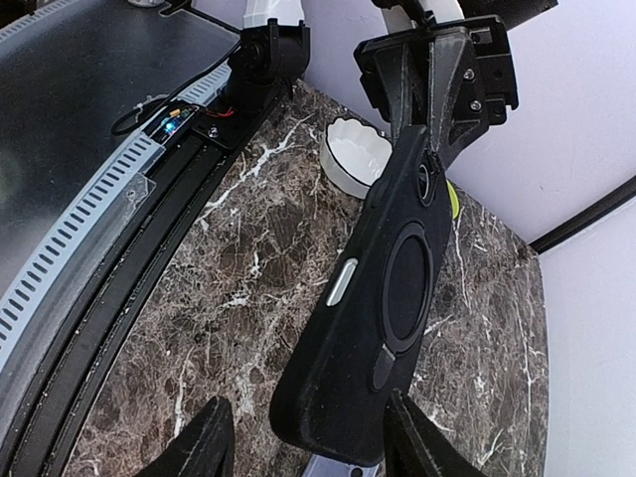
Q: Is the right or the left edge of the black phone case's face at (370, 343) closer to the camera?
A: Left
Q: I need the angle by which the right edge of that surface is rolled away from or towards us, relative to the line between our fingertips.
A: 50° away
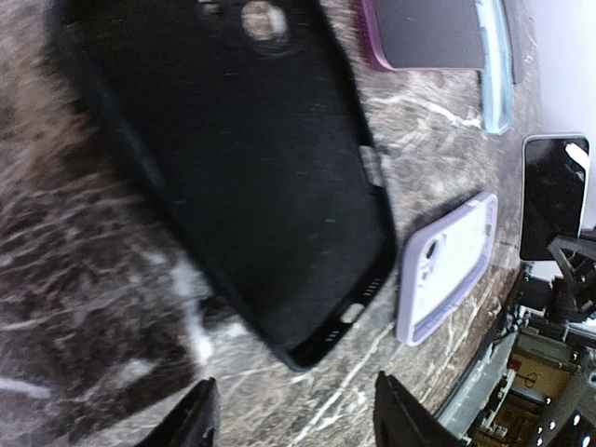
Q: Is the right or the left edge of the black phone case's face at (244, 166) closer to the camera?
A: Left
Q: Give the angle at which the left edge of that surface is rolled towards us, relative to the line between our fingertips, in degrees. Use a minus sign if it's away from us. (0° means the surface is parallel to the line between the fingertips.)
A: 39
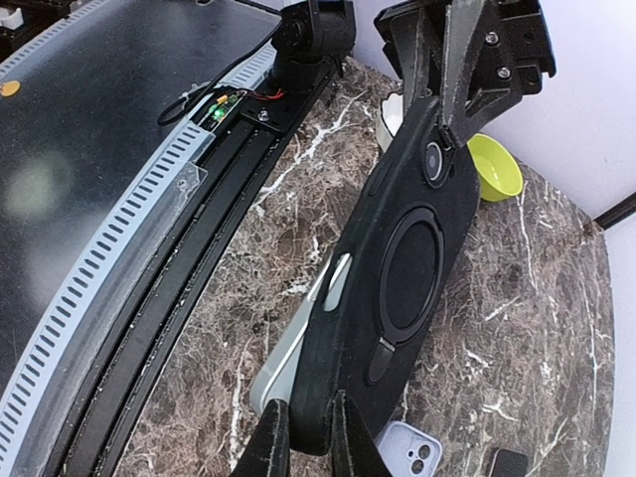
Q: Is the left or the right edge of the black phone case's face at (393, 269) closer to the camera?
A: Left
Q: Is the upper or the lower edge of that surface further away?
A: Lower
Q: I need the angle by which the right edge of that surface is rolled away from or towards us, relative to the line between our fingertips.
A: 44° away
